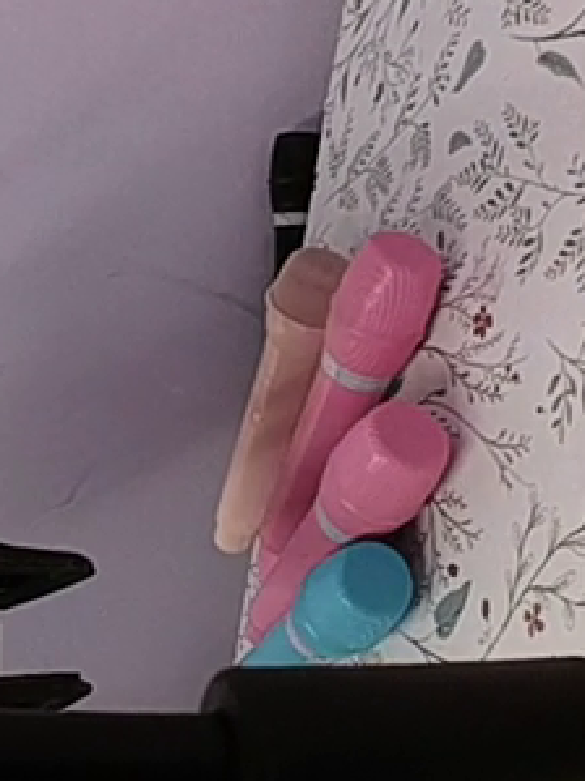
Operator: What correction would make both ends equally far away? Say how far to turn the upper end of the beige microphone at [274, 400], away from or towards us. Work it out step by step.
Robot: Ends: upper [319, 247]; lower [231, 553]
Axis, lower to upper (right, down, forward): (0.23, -0.74, -0.63)
Result: Turn it 42° away from us
